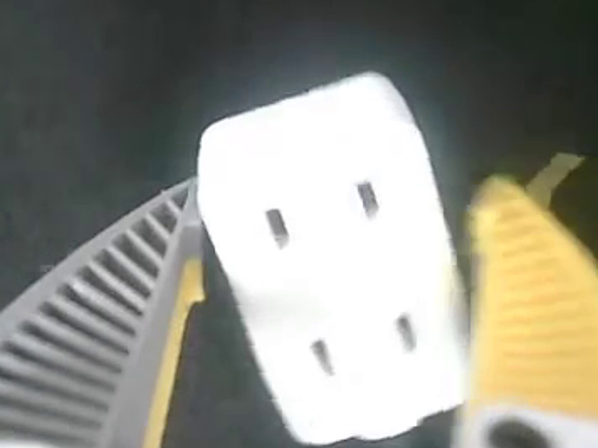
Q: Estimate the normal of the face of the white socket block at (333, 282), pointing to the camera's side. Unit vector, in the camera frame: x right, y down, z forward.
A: [-0.02, 0.39, -0.92]
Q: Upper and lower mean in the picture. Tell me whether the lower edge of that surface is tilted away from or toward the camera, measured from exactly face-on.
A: Away
